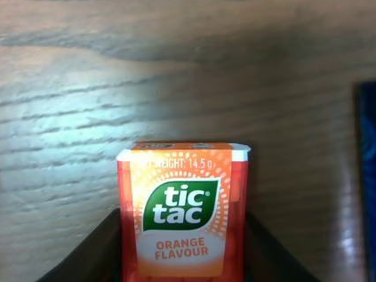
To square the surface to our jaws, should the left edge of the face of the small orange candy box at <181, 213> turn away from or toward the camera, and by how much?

turn it away from the camera by 5°

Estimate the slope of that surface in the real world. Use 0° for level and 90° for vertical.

2°

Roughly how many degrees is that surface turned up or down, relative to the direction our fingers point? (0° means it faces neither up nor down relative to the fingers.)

up by 22°

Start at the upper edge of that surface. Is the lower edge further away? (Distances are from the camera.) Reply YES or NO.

YES

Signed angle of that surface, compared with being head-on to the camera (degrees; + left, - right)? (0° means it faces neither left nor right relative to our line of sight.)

-2

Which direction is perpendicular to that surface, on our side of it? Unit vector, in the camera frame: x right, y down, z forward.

x=0.06, y=0.14, z=-0.99

